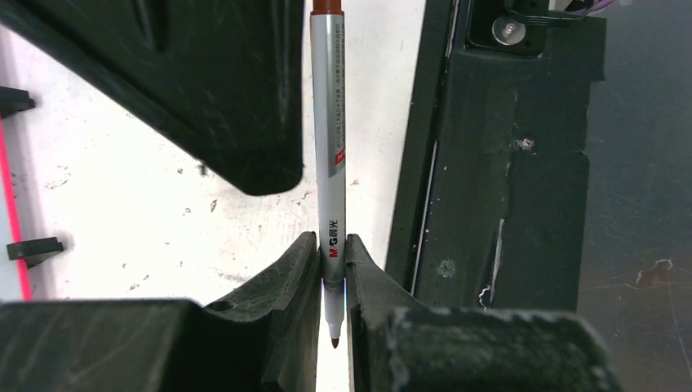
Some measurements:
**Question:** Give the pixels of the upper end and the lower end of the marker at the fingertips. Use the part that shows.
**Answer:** (327, 0) and (334, 347)

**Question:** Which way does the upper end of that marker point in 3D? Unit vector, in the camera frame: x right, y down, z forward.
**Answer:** (0.00, -0.94, -0.34)

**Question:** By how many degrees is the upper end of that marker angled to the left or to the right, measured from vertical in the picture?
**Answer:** to the left by 1°

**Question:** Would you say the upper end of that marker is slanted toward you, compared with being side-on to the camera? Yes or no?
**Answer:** yes

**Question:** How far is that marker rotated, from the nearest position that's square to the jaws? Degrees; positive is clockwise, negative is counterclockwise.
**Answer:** -1

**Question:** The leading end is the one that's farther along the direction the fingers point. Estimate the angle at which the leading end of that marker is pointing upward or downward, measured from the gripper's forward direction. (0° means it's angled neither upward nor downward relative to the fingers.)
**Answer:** upward by 60°

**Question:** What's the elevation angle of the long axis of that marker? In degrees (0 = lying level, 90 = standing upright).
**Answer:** 29°

